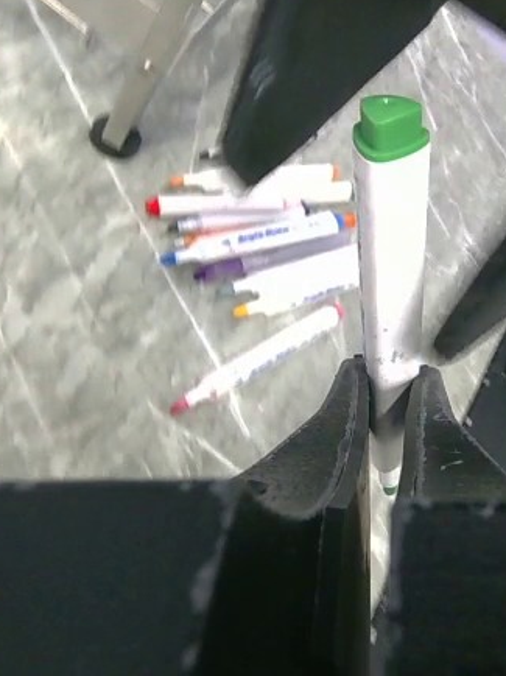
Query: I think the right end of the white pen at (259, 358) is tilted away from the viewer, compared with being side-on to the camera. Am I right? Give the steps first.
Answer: Ends: right (342, 309); left (170, 412)
Axis, left to right (right, down, forward): [0.73, -0.42, 0.53]
Result: Yes
